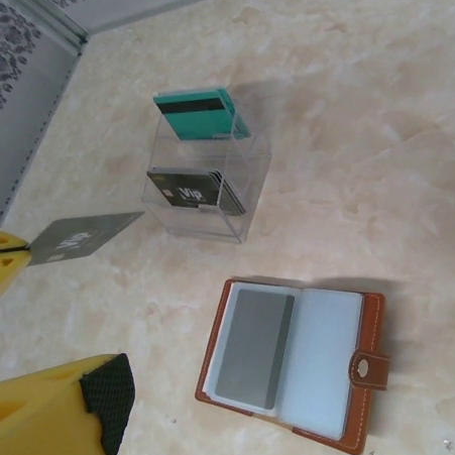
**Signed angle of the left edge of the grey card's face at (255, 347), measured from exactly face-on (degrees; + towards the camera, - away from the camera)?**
-32

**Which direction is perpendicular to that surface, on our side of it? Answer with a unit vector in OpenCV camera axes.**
x=-0.58, y=-0.35, z=-0.73

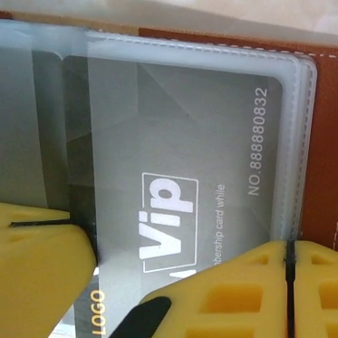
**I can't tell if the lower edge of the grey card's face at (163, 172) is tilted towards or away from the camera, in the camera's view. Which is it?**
away

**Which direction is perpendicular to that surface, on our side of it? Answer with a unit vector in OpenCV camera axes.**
x=-0.43, y=0.35, z=-0.83

